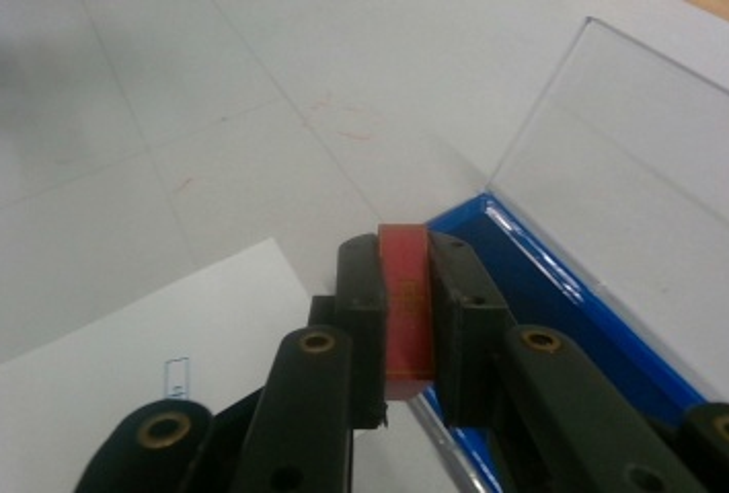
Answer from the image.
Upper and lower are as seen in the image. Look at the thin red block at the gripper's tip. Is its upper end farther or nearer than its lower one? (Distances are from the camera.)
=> Farther
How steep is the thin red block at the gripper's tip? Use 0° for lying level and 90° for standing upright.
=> 3 deg
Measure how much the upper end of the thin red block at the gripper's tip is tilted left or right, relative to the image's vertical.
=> 3 deg left
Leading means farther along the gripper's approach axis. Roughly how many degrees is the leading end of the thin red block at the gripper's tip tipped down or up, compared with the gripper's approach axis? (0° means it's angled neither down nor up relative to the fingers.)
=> 41 deg up
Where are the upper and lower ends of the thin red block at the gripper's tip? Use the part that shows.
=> <402, 223> and <413, 399>
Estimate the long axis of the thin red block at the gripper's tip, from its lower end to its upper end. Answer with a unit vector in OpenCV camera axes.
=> (-0.01, -0.86, 0.51)
